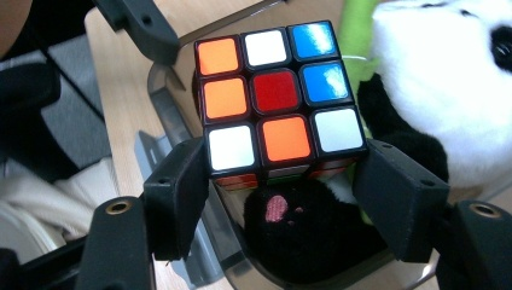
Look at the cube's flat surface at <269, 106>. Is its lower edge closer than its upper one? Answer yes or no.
Yes.
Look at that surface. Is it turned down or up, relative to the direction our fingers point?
Up.
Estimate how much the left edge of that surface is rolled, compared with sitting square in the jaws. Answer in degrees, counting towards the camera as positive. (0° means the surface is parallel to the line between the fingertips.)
-1
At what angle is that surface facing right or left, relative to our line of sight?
3 deg right.
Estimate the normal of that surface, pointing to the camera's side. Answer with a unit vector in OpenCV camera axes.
(0.00, -0.16, -0.99)
